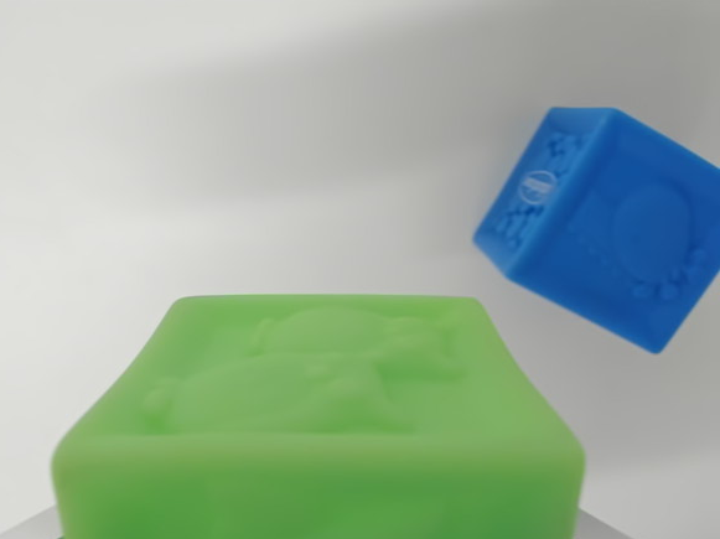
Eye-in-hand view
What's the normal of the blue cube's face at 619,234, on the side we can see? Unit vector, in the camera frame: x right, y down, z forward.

[0.07, 0.17, -0.98]

